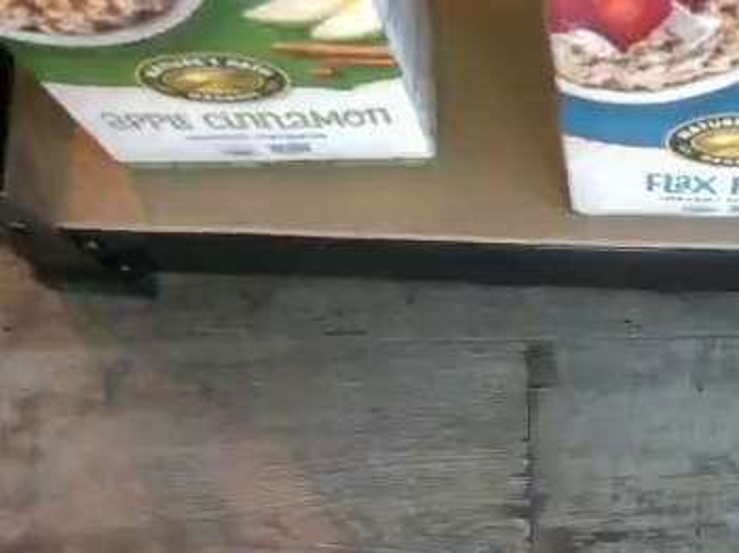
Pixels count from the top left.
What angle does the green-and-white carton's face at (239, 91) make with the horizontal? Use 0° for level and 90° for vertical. 88°.
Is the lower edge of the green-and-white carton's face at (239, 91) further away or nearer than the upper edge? Further away.
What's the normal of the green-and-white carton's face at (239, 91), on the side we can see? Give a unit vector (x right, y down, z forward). (0.00, 0.96, -0.28)
